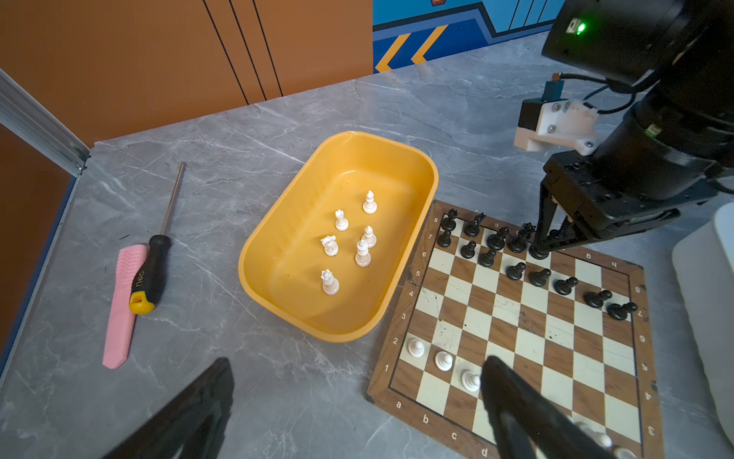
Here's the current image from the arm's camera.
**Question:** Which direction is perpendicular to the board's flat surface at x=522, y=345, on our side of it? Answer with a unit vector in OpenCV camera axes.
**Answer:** x=-0.03, y=-0.52, z=-0.85

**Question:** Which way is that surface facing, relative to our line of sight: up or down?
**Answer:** Up

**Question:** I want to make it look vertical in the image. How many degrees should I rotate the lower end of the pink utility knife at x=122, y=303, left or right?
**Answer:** Turn it right by 8 degrees

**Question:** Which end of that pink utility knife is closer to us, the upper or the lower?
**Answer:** The lower end

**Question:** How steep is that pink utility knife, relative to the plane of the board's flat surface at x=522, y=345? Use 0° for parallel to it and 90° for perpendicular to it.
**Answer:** 3 degrees

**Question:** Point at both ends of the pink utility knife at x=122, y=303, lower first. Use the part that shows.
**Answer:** x=113, y=368 and x=130, y=243

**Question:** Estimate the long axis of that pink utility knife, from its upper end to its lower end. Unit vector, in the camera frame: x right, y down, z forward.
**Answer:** x=0.31, y=0.83, z=-0.46

